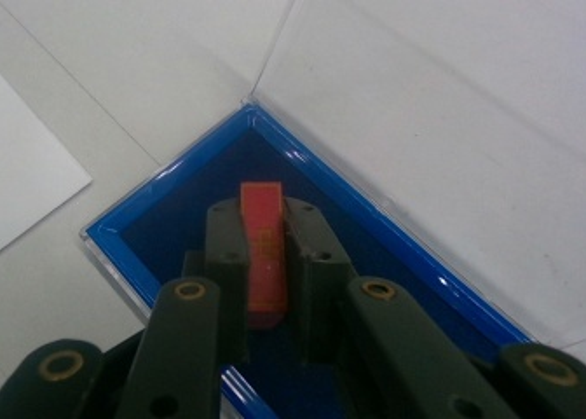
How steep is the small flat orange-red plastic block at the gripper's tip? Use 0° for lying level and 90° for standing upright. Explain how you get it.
Ends: upper 262,181; lower 268,327
Axis, lower to upper (right, down, forward): [-0.07, -0.89, 0.45]
Up: [0.18, -0.38, -0.91]
Result: 5 deg.

